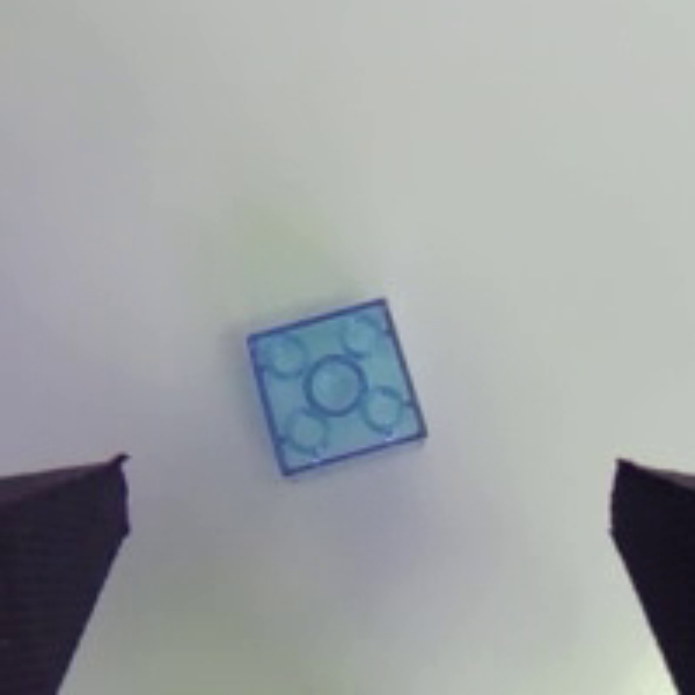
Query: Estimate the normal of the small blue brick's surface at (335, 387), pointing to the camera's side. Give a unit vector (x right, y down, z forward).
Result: x=-0.06, y=-0.23, z=-0.97
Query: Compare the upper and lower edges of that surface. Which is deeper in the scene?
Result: The upper edge.
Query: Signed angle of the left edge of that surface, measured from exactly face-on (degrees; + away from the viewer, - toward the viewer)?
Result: 5
